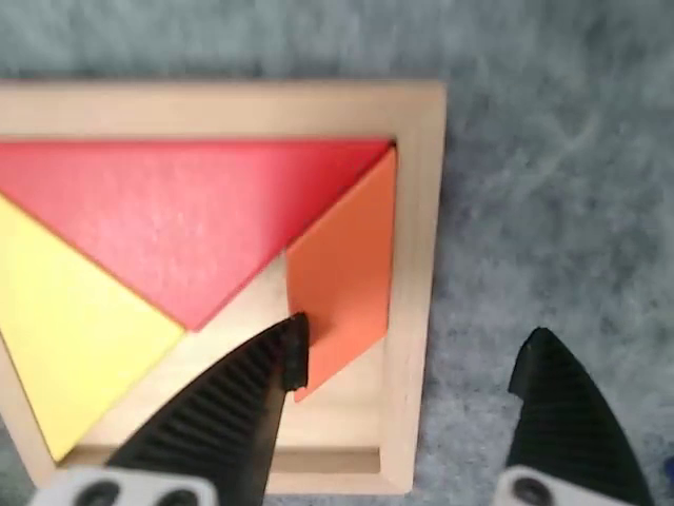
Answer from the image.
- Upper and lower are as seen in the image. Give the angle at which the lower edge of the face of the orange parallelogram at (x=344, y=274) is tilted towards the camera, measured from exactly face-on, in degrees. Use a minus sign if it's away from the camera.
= -31
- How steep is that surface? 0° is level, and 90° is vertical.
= 2 degrees.
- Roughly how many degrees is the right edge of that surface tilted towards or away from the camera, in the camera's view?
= 0 degrees.
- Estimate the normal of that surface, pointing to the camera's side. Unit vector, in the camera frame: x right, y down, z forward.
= (-0.02, 0.48, -0.88)
